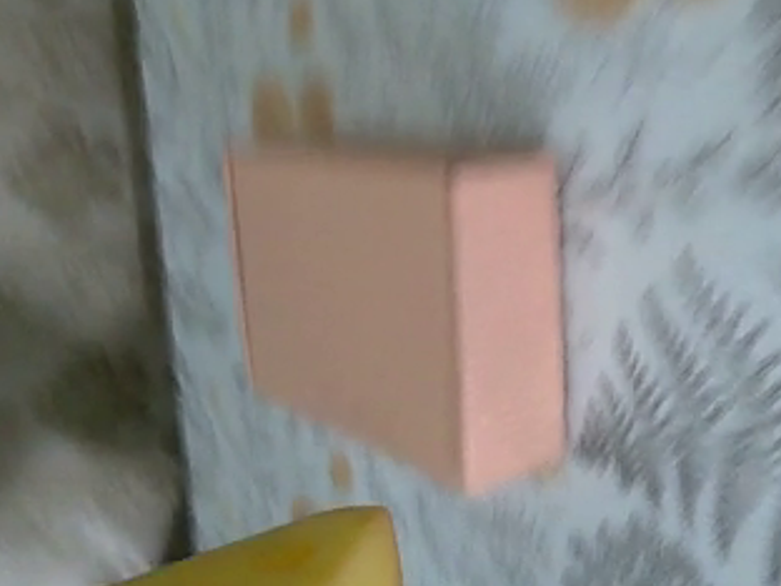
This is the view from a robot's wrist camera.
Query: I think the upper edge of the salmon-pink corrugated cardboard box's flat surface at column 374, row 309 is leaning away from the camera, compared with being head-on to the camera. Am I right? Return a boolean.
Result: False
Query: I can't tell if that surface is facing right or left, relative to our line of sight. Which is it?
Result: Left
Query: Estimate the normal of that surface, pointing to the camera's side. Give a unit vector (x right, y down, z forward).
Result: (-0.83, 0.20, -0.52)
